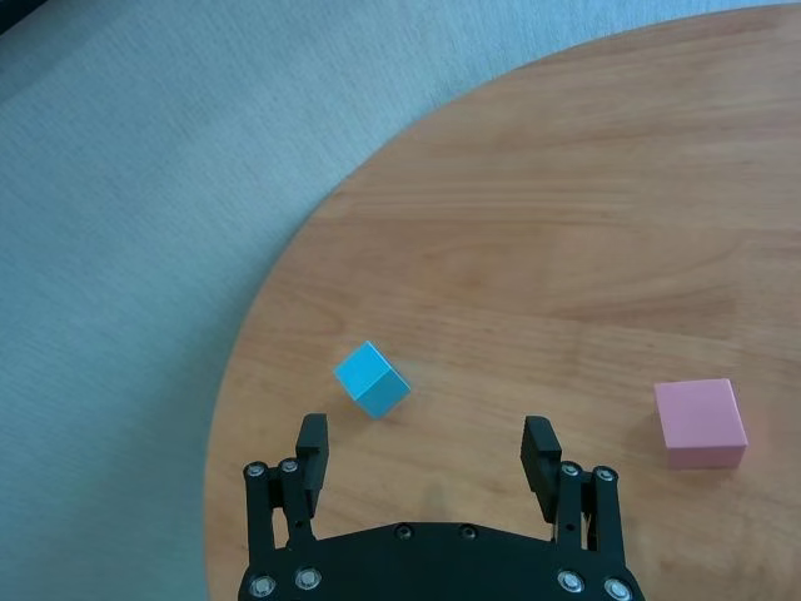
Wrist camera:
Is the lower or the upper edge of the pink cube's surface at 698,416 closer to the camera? lower
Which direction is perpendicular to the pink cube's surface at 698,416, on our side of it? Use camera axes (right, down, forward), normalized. (-0.41, -0.55, -0.73)
